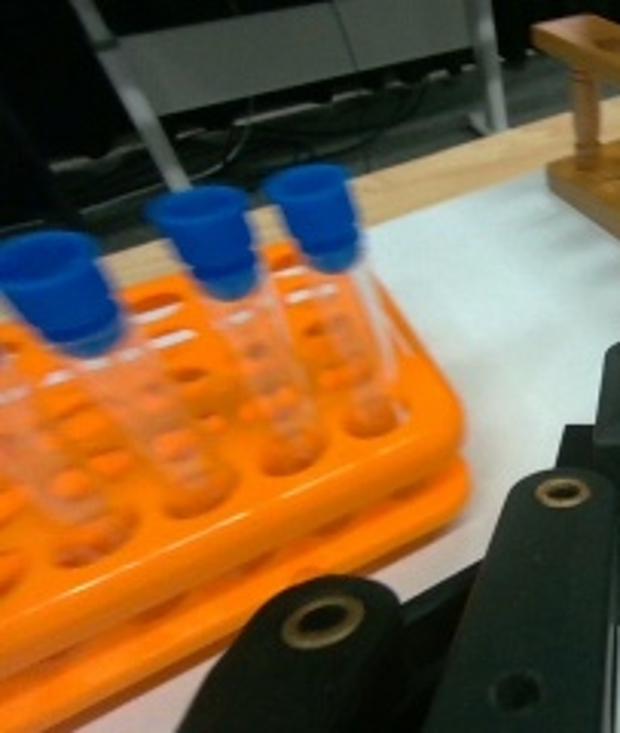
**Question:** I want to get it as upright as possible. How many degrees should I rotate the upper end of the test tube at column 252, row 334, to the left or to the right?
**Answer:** turn it 4° left

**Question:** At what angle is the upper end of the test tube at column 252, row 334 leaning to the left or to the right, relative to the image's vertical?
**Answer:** 23° left

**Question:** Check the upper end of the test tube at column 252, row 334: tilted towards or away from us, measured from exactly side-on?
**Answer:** towards

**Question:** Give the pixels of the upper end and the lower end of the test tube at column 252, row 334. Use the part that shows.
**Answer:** column 191, row 188 and column 309, row 466

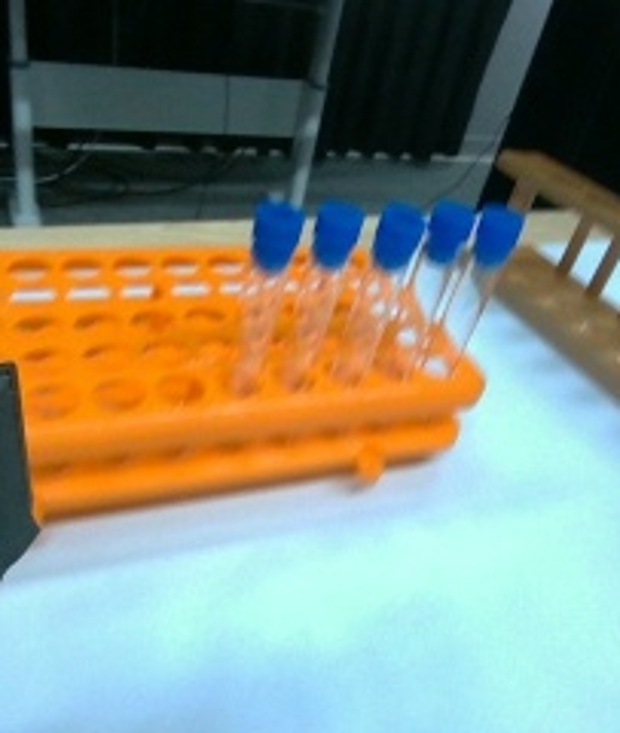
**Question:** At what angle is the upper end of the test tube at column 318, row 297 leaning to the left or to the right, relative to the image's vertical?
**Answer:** 15° right

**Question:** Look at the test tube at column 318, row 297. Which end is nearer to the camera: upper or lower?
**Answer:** upper

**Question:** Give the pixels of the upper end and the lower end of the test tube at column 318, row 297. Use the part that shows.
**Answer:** column 344, row 203 and column 294, row 389

